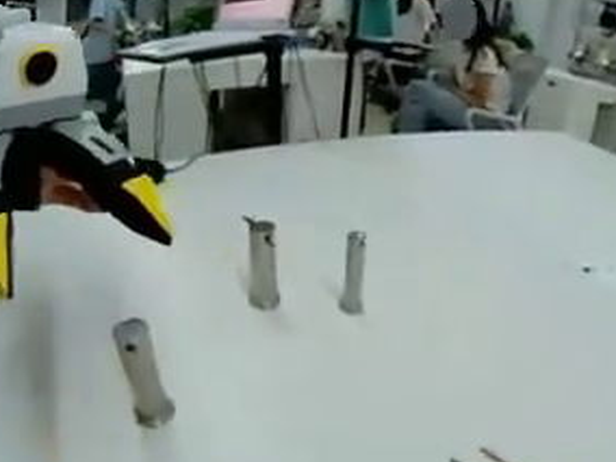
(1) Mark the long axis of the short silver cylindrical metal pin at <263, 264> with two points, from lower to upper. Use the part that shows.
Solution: <265, 309> and <261, 219>
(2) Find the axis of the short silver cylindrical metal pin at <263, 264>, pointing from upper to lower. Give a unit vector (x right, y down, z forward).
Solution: (-0.02, 0.89, 0.45)
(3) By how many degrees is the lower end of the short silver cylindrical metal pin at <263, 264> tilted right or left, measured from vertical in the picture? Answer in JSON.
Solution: {"direction": "right", "degrees": 2}
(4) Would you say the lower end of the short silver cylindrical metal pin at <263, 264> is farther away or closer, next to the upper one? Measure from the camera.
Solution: farther away
